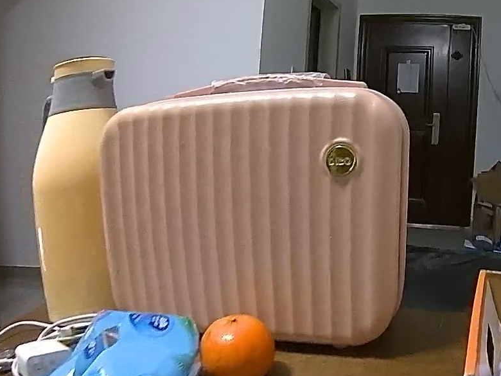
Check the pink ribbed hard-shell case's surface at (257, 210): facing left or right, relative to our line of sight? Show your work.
Normal (right, down, forward): (-0.38, 0.12, -0.92)
Result: left
